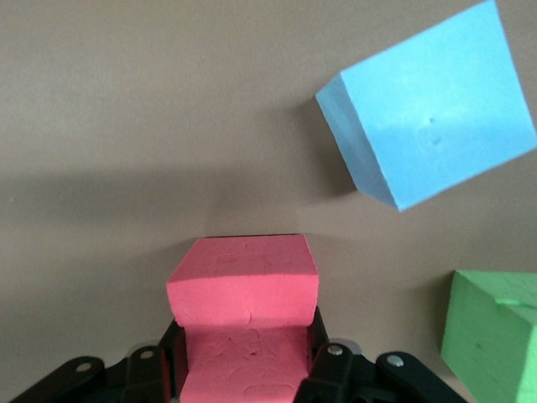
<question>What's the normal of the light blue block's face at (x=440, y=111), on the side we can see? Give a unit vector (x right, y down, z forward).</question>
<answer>x=0.01, y=0.18, z=-0.98</answer>
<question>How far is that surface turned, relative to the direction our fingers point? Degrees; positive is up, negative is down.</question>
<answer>-4</answer>
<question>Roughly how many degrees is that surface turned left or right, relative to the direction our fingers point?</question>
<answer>0 degrees</answer>
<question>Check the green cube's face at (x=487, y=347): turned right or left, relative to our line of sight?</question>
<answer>left</answer>
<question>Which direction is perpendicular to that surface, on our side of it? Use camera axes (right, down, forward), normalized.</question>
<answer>x=-1.00, y=-0.07, z=0.00</answer>
